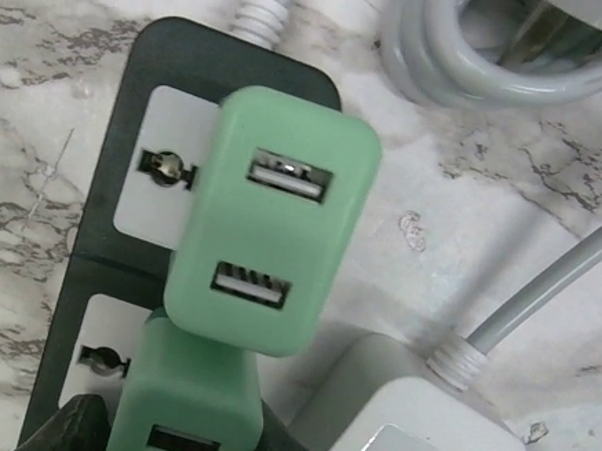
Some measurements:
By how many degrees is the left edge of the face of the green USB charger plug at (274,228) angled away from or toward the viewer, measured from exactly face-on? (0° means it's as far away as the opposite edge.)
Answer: Toward the viewer by 6°.
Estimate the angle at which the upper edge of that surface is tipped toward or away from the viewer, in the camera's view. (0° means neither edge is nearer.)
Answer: Toward the viewer by 10°.
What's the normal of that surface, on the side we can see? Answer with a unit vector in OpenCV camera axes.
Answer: x=0.14, y=0.16, z=-0.98
